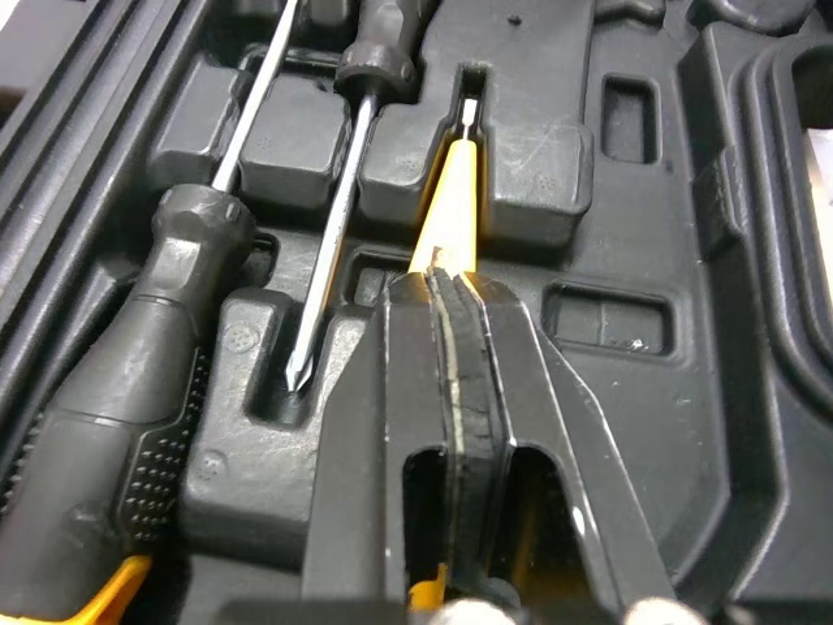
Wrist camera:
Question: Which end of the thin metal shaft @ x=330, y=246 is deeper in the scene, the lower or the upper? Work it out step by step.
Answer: Ends: lower x=292, y=391; upper x=370, y=95
Axis, upper to lower (right, down, forward): [-0.16, 0.90, -0.40]
Result: upper

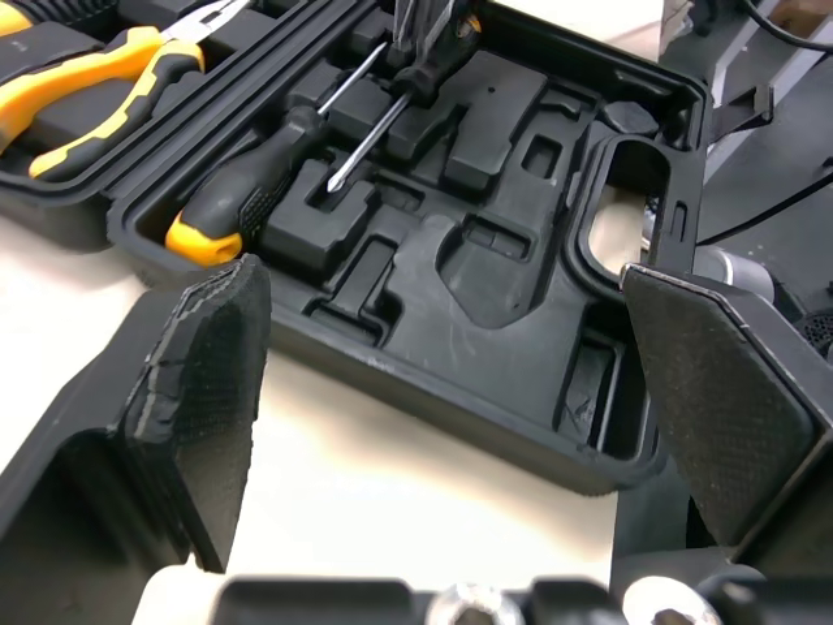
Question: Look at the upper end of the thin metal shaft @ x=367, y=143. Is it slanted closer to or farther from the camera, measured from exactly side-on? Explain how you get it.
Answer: Ends: upper x=409, y=94; lower x=327, y=191
Axis, lower to upper (right, down, forward): [0.42, -0.74, 0.53]
Result: farther

